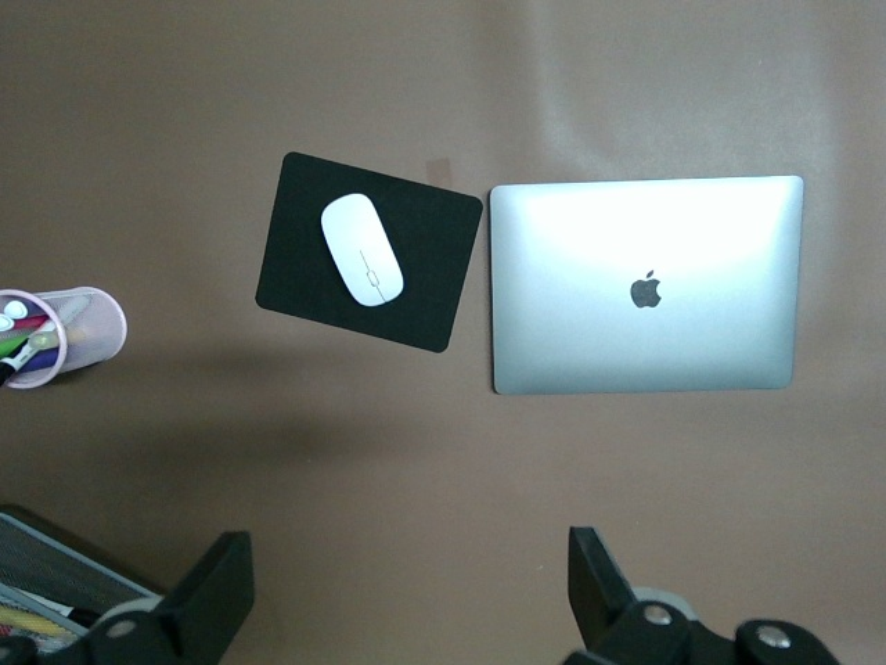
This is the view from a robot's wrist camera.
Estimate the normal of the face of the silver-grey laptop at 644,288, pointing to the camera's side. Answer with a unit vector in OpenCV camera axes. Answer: x=-0.04, y=0.14, z=-0.99
